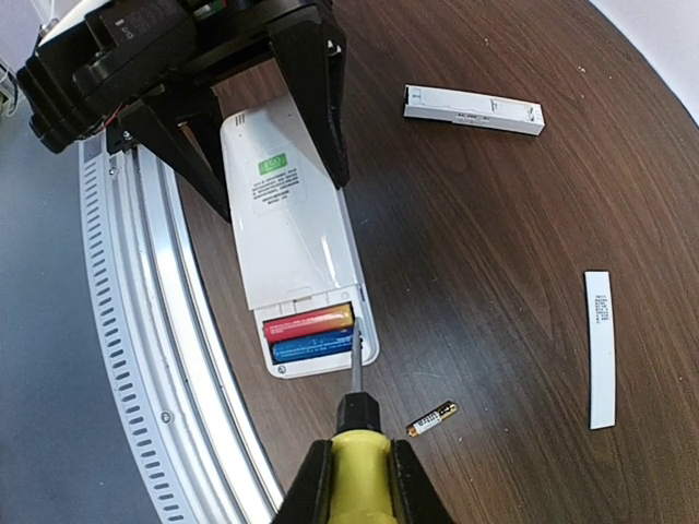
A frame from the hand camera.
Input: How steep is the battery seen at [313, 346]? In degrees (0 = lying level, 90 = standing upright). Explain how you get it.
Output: Ends: left [272, 355]; right [355, 337]
Axis, right to left (right, down, forward): [-0.94, 0.26, 0.22]
Up: [-0.03, -0.28, -0.96]
Result: 15 degrees
